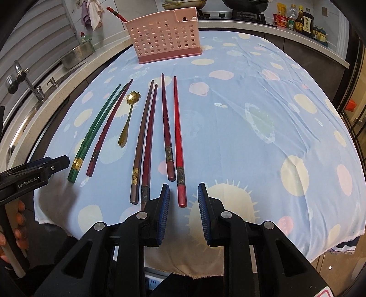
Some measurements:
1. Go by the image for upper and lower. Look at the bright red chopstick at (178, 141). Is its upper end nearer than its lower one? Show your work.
Ends: upper (174, 76); lower (182, 207)
Axis, lower to upper (right, down, forward): x=-0.07, y=-0.82, z=0.57
Result: no
